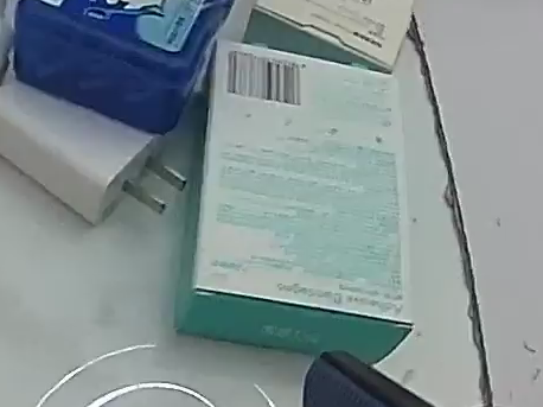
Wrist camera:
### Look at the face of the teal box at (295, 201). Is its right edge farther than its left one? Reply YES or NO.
YES

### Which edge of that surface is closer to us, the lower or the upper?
the lower edge

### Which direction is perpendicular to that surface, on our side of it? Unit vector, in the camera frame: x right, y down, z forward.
x=0.27, y=-0.52, z=-0.81

